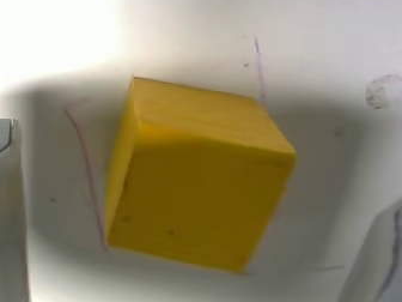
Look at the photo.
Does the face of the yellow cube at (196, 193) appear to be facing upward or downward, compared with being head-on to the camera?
Downward.
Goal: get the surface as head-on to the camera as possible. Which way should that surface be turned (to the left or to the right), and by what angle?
Turn it to the left by 10°.
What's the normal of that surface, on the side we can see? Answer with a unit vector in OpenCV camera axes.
x=0.17, y=0.41, z=-0.89
